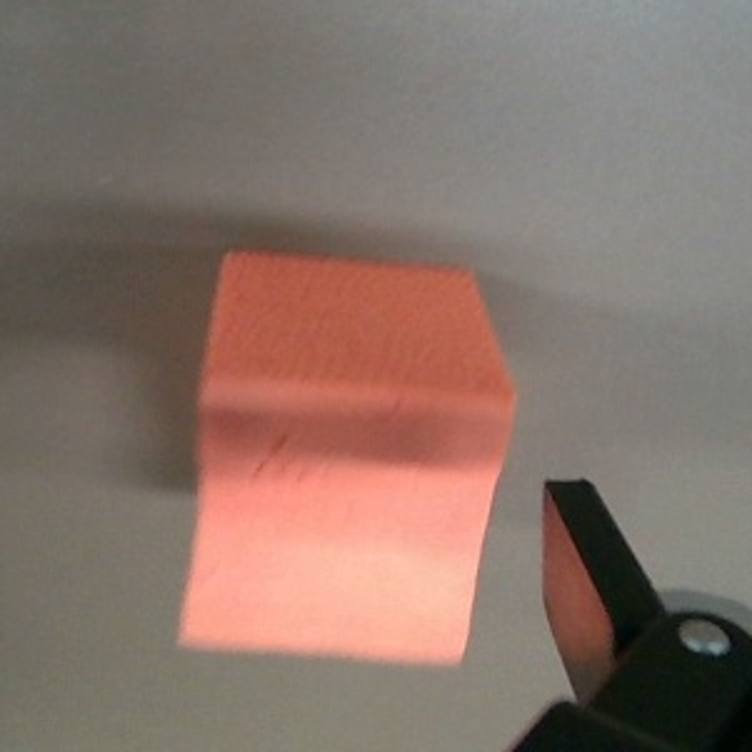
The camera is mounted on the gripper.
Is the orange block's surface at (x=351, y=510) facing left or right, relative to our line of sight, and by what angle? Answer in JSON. {"direction": "right", "degrees": 2}
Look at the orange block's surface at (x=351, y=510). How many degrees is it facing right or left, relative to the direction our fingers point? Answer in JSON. {"direction": "none", "degrees": 0}
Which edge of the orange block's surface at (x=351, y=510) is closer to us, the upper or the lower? Upper
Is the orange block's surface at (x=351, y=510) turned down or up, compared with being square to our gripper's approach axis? Down
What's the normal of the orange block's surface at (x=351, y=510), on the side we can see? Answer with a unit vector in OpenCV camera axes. (0.05, 0.49, -0.87)
